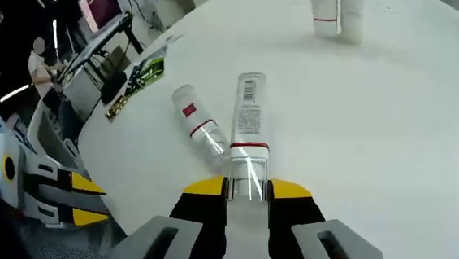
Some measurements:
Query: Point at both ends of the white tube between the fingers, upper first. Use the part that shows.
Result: [250, 72] and [247, 200]
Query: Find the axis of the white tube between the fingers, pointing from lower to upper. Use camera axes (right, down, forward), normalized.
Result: [0.08, -0.85, 0.52]
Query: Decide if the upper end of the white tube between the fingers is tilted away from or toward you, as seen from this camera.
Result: away from me
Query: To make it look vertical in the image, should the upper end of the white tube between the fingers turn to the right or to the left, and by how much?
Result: turn it to the left by 1°
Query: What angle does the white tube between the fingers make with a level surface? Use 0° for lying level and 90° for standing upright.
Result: 0°
